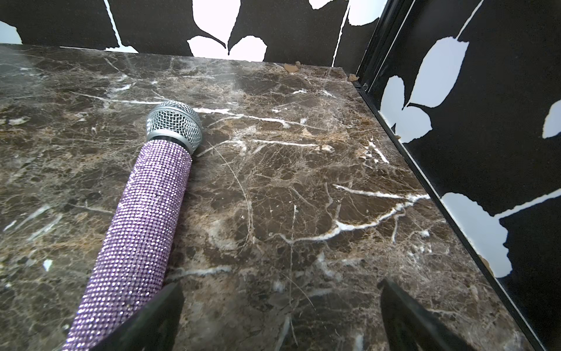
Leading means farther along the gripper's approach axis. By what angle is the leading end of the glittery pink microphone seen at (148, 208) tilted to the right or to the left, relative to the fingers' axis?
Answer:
left by 3 degrees
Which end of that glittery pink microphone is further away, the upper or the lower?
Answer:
upper
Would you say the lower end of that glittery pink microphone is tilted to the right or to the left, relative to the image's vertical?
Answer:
left
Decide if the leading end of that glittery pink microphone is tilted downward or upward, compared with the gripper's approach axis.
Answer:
up
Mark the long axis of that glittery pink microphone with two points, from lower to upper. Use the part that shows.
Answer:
(100, 349) and (184, 104)
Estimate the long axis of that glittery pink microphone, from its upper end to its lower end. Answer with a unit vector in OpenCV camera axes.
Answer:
(0.05, 0.81, -0.59)
